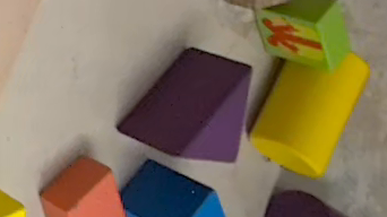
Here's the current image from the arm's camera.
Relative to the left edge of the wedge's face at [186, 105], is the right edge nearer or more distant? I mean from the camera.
nearer

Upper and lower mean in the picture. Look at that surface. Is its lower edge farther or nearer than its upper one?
nearer

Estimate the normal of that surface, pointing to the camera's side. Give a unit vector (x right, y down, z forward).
x=-0.12, y=-0.64, z=-0.76

